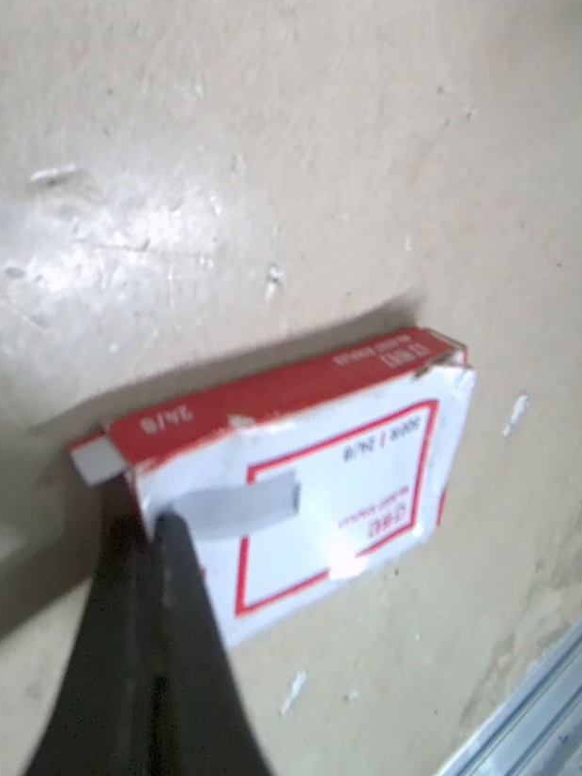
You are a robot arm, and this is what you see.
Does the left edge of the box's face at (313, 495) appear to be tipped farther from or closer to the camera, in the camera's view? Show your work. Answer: Normal (right, down, forward): x=0.64, y=0.43, z=-0.63
Result: Closer to the camera
